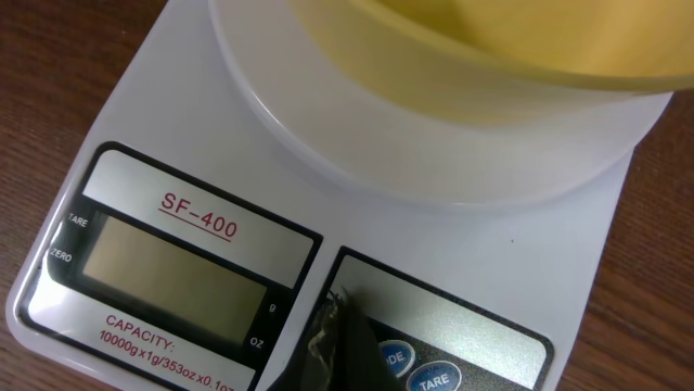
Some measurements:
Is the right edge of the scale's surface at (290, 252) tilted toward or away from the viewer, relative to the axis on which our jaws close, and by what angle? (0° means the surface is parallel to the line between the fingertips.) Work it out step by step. Normal (right, down, forward): [0.03, -0.07, -1.00]
Line between the fingertips: [1.00, 0.01, 0.00]
Result: Away by 2°
